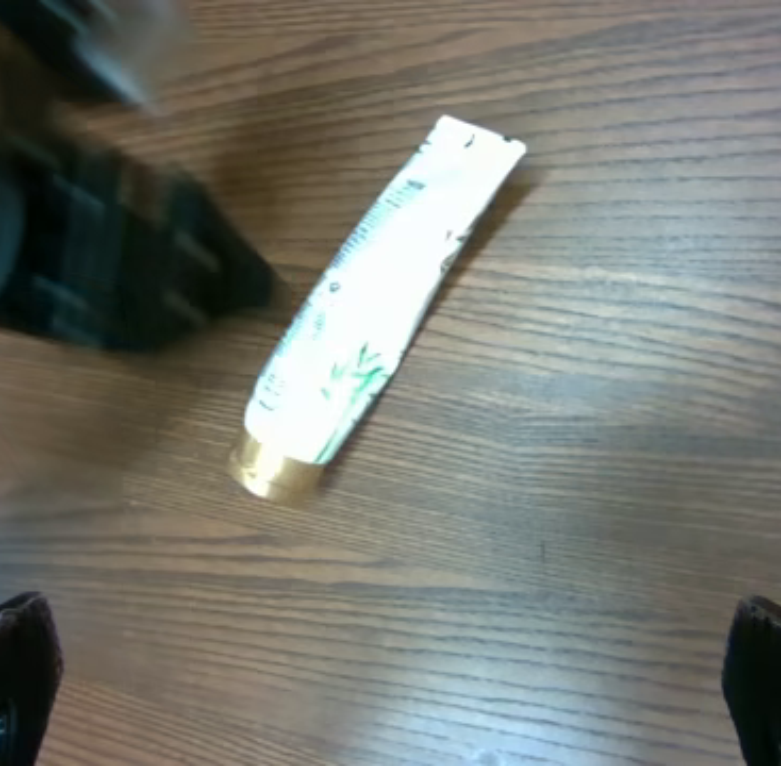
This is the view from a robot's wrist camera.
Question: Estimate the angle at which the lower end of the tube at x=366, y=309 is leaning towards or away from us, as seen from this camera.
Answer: Away by 3°

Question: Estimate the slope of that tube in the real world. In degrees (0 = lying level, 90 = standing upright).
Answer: 4°

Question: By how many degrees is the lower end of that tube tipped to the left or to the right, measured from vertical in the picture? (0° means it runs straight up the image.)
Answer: Left by 32°

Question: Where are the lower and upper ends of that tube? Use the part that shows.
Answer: x=254, y=492 and x=484, y=118

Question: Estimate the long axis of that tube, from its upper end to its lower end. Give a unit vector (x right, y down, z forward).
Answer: (-0.53, 0.84, 0.12)

